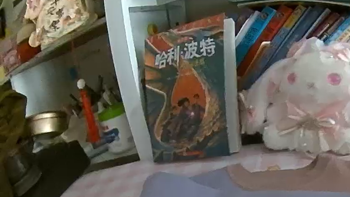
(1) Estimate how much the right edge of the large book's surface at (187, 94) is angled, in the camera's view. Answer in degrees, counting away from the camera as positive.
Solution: -36
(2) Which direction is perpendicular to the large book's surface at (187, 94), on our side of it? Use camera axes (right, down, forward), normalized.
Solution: (-0.62, 0.03, -0.79)
